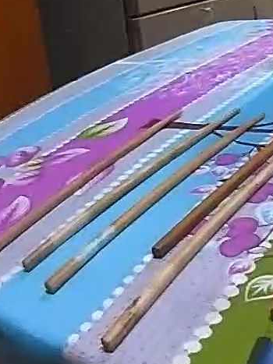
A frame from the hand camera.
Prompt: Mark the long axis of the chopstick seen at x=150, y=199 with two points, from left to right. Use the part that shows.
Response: x=46, y=291 and x=260, y=114

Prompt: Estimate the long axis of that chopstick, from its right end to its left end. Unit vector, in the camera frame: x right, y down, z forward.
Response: (-0.64, 0.46, -0.62)

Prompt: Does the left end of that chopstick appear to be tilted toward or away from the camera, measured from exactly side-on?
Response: Toward

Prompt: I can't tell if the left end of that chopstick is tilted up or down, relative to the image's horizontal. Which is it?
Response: Down

